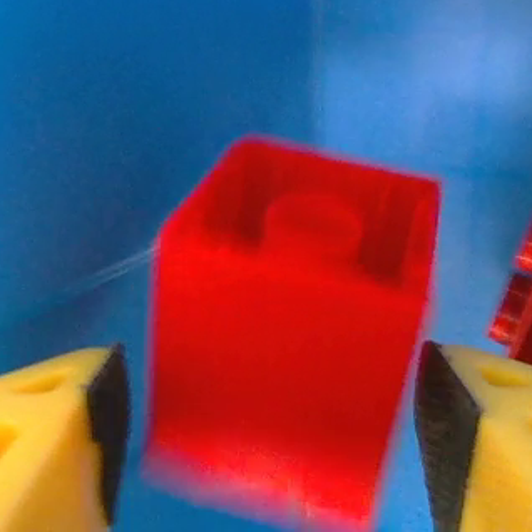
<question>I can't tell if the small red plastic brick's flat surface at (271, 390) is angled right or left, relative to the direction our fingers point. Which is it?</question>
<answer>Left</answer>
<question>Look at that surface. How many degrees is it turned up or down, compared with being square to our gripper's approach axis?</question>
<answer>Up by 8°</answer>
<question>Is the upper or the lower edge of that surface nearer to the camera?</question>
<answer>Upper</answer>
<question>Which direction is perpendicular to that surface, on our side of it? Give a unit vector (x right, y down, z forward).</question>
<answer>[-0.18, 0.49, -0.85]</answer>
